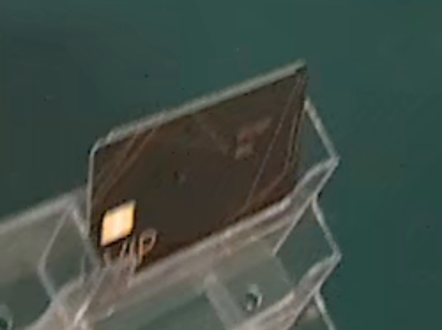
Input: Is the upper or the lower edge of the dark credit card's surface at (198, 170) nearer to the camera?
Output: upper
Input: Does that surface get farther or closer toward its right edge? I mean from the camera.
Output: farther
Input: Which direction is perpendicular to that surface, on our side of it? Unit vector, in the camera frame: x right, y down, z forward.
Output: x=0.58, y=0.52, z=-0.63
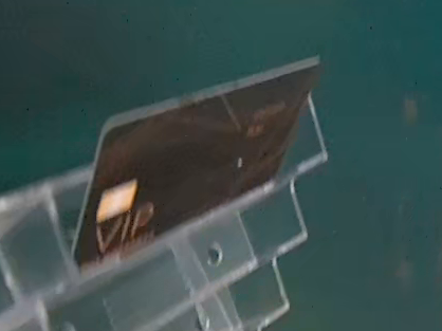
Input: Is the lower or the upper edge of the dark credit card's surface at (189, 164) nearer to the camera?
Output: upper
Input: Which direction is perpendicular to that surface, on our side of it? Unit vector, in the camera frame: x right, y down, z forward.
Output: x=0.61, y=0.66, z=-0.44
